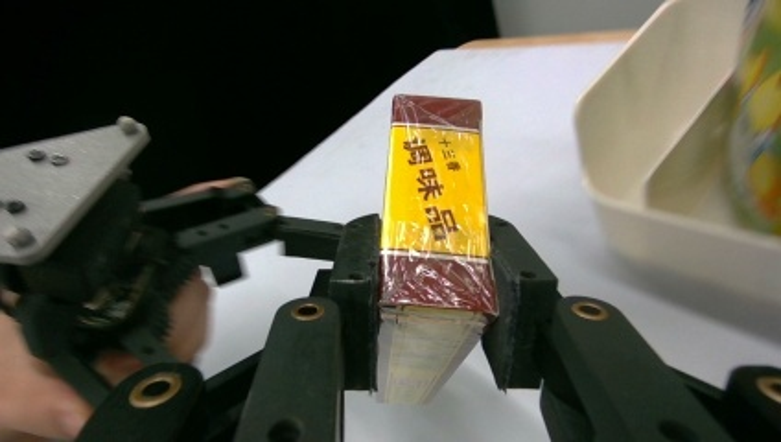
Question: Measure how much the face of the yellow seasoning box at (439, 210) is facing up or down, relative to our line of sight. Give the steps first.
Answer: Normal (right, down, forward): [0.05, -0.54, -0.84]
Result: Up by 34°.

